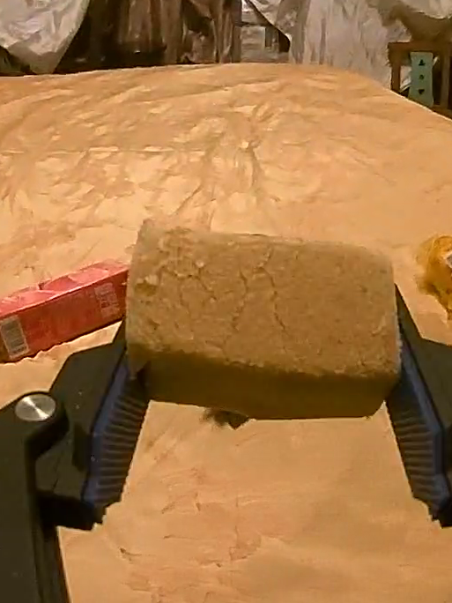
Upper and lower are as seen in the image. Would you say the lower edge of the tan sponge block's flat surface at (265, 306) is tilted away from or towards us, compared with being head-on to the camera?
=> Towards.
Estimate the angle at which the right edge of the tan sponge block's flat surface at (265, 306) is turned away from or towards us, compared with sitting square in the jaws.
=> 5 degrees away.
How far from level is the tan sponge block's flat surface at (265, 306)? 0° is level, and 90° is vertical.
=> 32 degrees.
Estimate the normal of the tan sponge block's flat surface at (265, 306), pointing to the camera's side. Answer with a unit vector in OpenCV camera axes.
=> (0.02, -0.39, -0.92)
